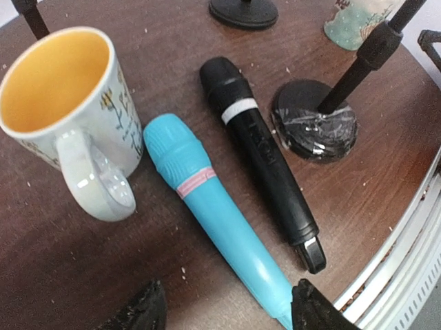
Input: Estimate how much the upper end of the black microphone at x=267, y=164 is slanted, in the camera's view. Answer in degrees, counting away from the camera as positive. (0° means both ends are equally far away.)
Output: 8
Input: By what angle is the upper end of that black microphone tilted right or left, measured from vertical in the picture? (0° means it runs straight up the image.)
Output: left by 27°
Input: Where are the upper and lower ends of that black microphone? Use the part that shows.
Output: x=209, y=60 and x=318, y=271
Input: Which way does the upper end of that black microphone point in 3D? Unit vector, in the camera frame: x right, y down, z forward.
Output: x=-0.43, y=-0.88, z=0.19
